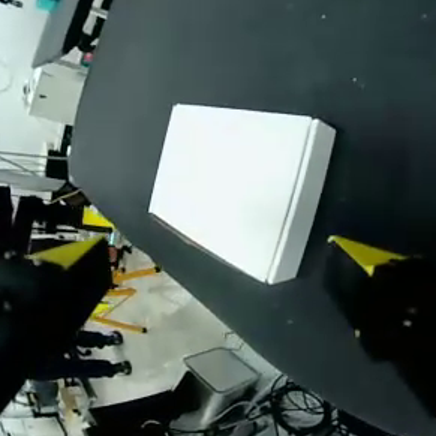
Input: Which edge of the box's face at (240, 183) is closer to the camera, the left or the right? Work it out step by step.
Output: Normal (right, down, forward): [-0.71, -0.02, -0.71]
Result: Right.
